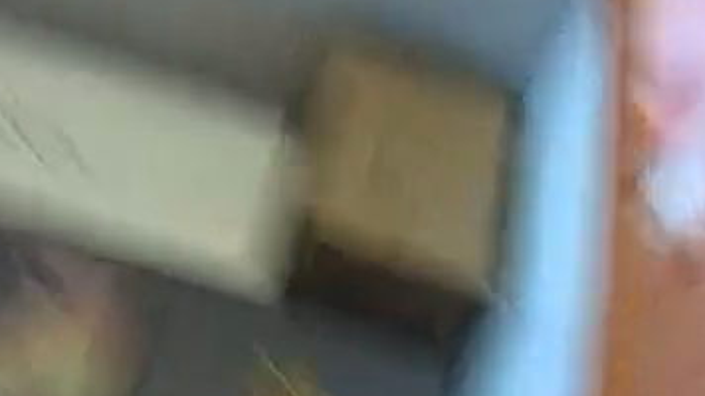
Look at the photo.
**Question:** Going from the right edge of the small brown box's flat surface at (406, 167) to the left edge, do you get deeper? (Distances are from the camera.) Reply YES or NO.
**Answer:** NO

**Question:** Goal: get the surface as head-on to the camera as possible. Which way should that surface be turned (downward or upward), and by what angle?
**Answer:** Turn it 36° downward

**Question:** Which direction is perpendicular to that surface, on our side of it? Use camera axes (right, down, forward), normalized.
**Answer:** (0.26, -0.55, -0.79)

